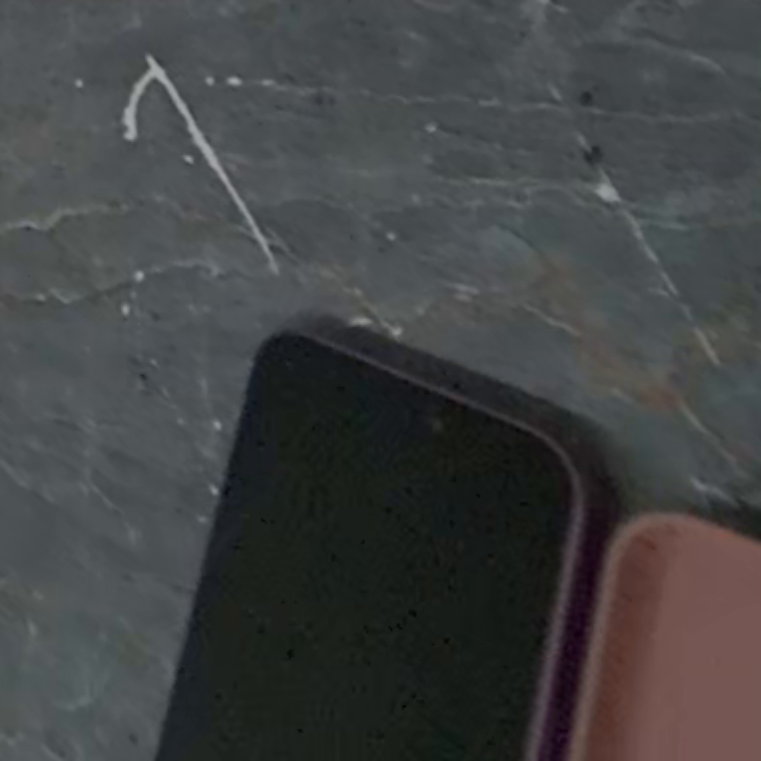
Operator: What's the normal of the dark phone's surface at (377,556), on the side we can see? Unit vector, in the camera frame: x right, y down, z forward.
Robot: (-0.54, -0.19, -0.82)
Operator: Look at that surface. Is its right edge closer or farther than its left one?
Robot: closer
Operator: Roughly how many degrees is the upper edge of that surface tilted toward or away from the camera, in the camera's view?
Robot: 10 degrees away
